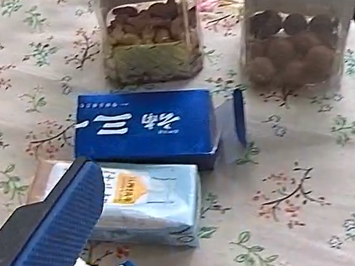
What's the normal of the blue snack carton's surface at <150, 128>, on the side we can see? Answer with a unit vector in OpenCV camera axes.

[-0.11, -0.47, -0.87]

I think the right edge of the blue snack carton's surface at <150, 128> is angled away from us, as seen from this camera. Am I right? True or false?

false

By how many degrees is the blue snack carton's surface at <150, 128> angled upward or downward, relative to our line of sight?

up by 29 degrees

